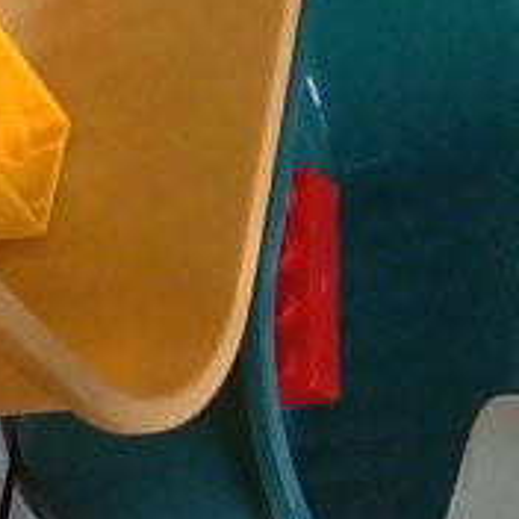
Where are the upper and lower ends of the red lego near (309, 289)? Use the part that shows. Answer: (312, 167) and (306, 406)
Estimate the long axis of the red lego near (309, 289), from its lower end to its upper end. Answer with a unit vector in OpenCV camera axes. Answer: [-0.04, -0.94, 0.35]
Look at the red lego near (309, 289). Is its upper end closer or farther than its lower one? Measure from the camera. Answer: farther
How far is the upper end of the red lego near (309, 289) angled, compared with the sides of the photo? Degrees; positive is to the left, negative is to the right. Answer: -2
